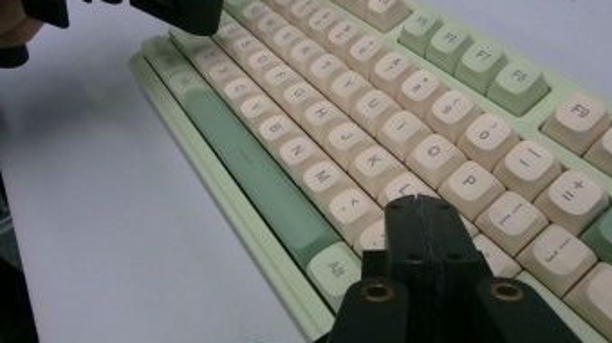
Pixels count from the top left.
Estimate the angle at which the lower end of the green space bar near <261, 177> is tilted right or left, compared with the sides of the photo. Right by 39 degrees.
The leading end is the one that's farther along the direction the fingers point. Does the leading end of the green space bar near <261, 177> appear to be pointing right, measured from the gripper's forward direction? Nope.
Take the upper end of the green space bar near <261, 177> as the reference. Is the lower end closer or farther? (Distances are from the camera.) Closer.
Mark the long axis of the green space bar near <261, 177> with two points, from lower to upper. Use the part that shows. <323, 254> and <191, 91>
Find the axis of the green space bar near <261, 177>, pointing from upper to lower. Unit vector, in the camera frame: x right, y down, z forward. (0.51, 0.57, -0.65)
